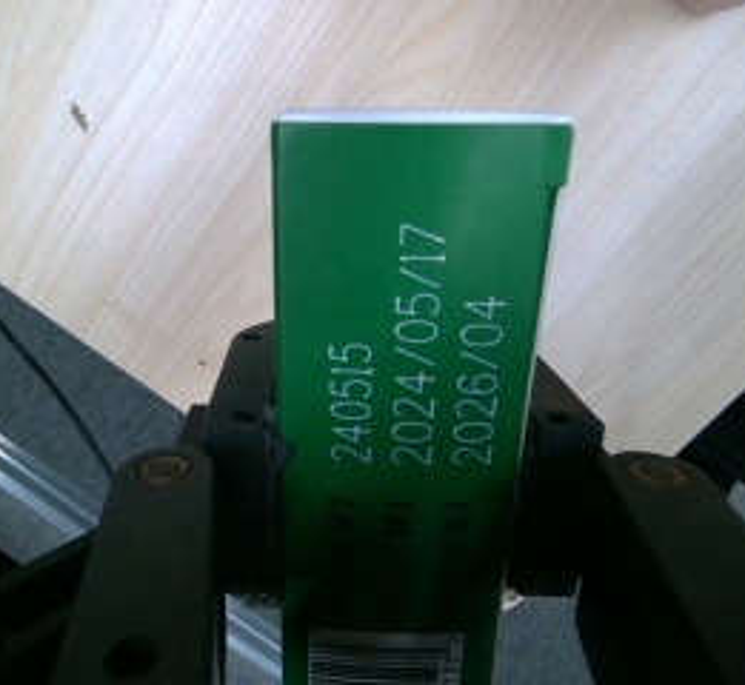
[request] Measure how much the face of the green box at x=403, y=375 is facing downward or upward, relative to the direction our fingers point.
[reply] downward by 1 degree
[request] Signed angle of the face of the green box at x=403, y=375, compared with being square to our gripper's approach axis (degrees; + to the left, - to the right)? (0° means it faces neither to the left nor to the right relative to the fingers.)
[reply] 3
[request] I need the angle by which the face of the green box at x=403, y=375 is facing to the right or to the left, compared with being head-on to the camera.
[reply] to the right by 5 degrees
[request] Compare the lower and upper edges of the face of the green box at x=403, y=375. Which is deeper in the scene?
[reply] the lower edge
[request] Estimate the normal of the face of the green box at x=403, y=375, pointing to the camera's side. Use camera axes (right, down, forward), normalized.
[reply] [0.04, 0.32, -0.95]
